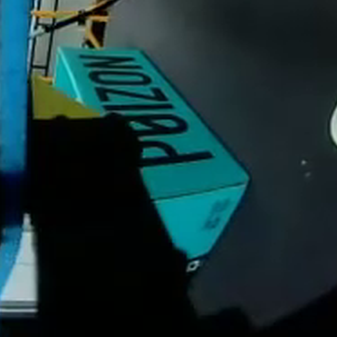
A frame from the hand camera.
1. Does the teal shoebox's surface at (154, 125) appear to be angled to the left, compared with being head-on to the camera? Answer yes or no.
no
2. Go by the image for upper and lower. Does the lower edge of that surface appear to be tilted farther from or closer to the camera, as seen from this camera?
closer to the camera
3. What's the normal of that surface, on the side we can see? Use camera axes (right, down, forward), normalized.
[0.25, -0.77, -0.59]
